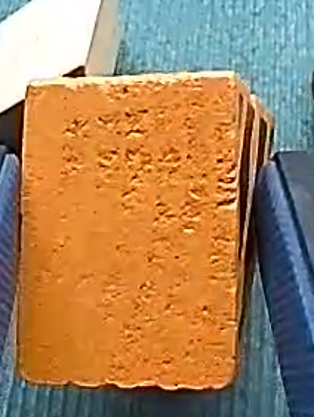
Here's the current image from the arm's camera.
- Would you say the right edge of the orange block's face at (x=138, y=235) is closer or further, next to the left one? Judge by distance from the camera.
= closer
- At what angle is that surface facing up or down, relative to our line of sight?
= 3 deg down
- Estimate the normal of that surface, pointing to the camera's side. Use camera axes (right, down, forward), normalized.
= x=-0.16, y=0.02, z=-0.99
